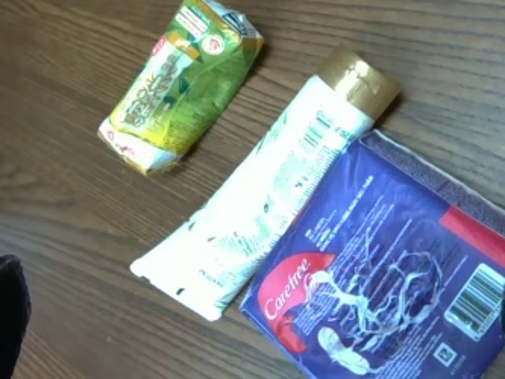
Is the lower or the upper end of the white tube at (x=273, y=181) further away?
lower

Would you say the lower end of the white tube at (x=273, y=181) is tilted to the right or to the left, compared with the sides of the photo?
left

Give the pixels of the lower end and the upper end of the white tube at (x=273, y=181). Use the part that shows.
(x=170, y=308) and (x=369, y=62)

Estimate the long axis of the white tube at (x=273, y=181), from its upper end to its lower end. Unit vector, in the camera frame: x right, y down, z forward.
(-0.59, 0.73, 0.35)

